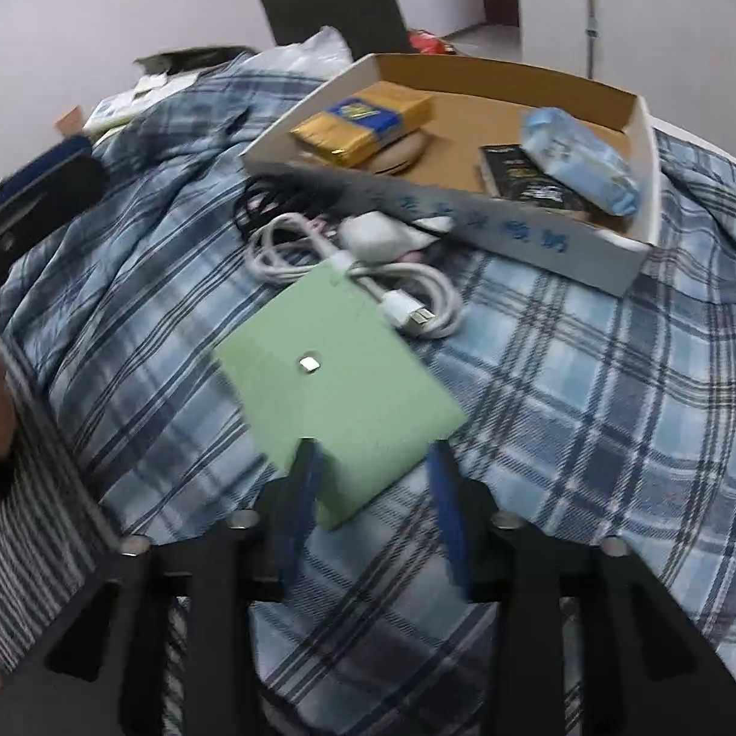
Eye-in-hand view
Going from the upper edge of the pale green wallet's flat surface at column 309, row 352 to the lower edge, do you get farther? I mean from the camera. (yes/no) No.
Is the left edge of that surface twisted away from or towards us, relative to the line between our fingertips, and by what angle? Away by 11°.
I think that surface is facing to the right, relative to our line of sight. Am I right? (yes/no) No.
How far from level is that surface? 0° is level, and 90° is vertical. 7°.
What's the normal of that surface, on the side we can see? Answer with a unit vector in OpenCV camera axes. (-0.18, -0.33, -0.93)
